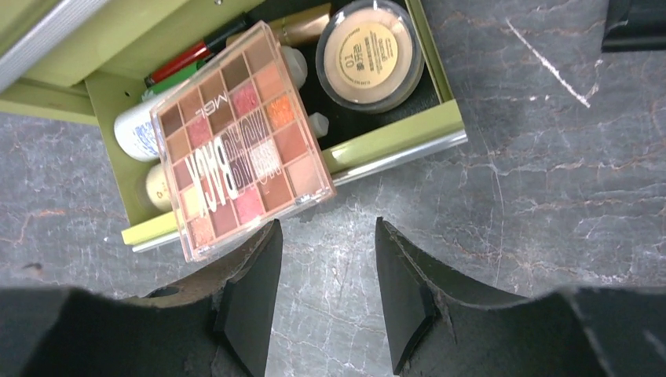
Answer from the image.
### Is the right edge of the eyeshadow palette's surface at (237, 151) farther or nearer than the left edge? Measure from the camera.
nearer

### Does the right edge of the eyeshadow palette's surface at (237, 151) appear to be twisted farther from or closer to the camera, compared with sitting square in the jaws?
closer

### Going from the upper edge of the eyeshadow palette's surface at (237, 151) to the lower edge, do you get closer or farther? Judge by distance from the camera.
closer

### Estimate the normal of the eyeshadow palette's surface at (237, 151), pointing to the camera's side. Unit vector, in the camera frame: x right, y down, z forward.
[-0.42, -0.09, -0.90]

